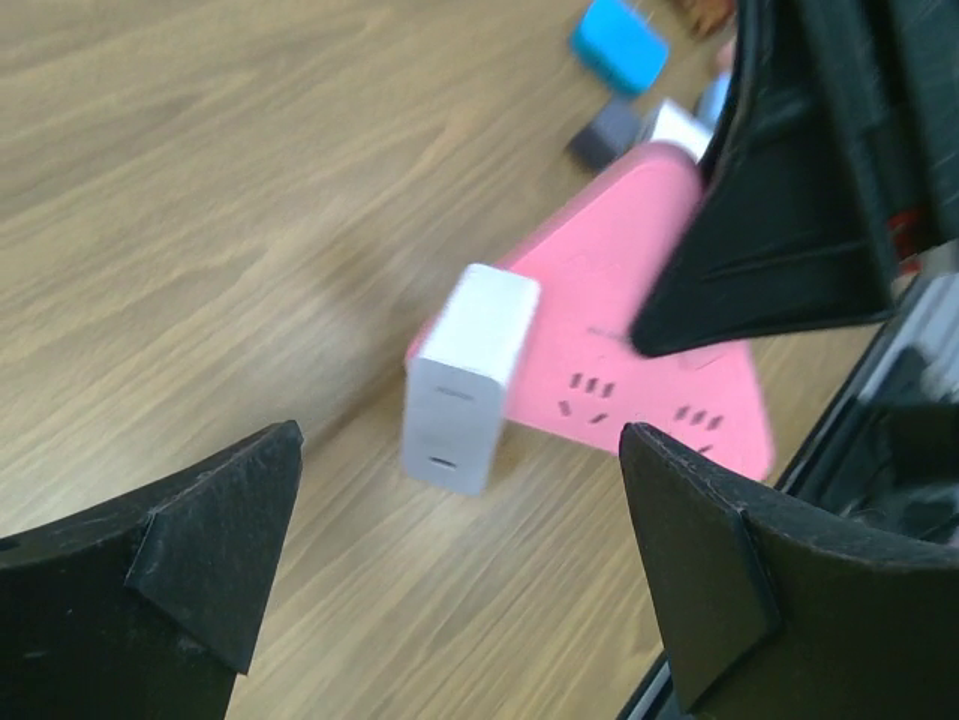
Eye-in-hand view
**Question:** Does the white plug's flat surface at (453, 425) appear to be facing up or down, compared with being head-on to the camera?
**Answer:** Down

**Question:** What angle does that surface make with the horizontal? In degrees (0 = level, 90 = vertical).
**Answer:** 70°

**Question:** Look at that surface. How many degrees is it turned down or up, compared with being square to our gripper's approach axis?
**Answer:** Up by 5°

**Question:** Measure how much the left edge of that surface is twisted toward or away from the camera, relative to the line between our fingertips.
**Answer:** Away by 17°

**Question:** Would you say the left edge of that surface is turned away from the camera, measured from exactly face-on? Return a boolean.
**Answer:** True

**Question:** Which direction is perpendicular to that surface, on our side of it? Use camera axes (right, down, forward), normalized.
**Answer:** (-0.29, 0.68, -0.67)

